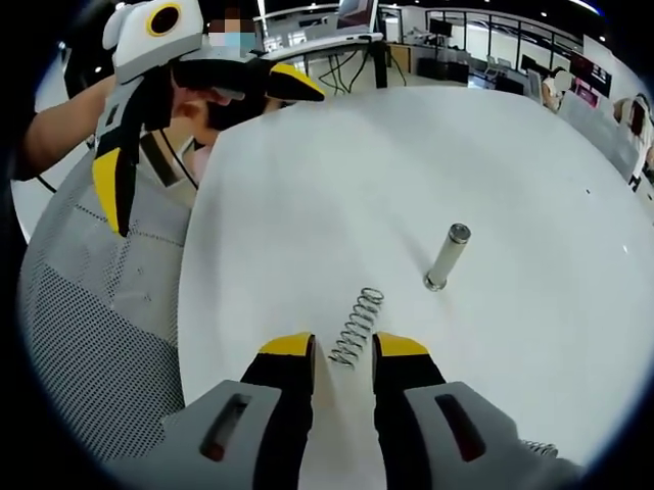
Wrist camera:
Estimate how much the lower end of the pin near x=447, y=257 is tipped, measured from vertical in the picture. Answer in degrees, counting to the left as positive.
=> 28
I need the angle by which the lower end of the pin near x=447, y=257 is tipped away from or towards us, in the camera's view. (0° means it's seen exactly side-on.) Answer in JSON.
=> {"direction": "away", "degrees": 55}
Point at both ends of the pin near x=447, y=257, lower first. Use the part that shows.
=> x=429, y=289 and x=464, y=224
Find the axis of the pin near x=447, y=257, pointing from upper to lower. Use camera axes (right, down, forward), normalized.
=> (0.17, 0.58, 0.80)
